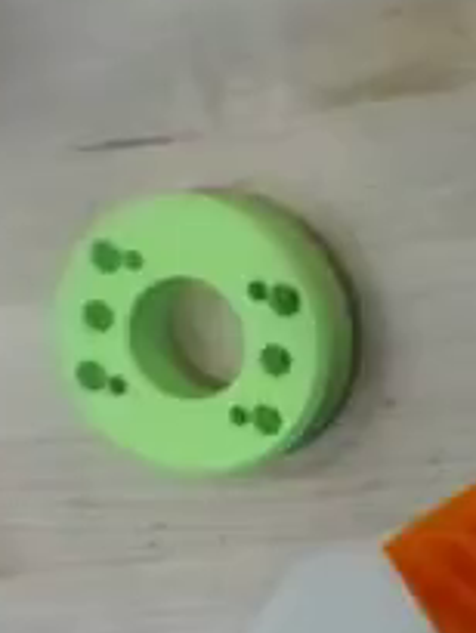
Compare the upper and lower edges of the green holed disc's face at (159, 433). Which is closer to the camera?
the upper edge
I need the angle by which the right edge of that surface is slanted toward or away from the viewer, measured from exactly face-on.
toward the viewer by 34 degrees
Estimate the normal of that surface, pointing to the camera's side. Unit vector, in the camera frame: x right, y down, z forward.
x=-0.52, y=0.10, z=-0.85
